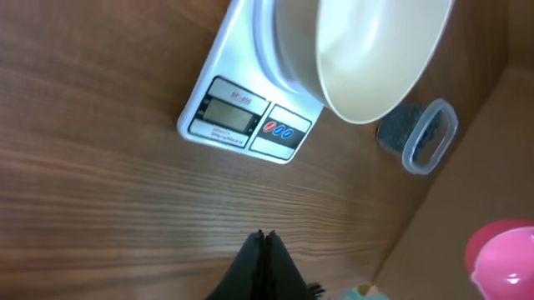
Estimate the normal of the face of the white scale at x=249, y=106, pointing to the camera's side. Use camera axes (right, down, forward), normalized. [0.55, 0.50, -0.67]
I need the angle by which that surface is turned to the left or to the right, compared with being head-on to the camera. 33° to the right
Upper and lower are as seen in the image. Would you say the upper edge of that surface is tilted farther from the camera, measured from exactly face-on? No
